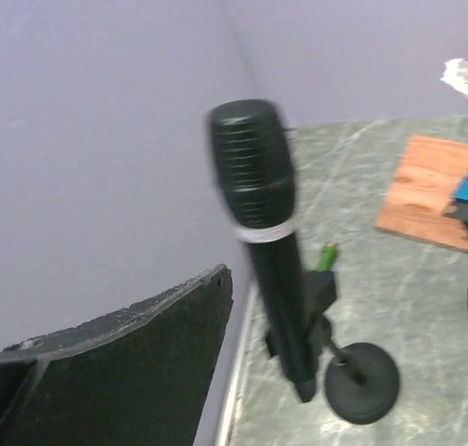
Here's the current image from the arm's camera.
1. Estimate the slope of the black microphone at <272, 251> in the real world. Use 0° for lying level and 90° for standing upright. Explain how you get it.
Ends: lower <306, 402>; upper <239, 100>
Axis, upper to lower (right, down, forward): [0.22, 0.84, 0.51]
Up: [-0.39, -0.52, -0.76]
Result: 65°
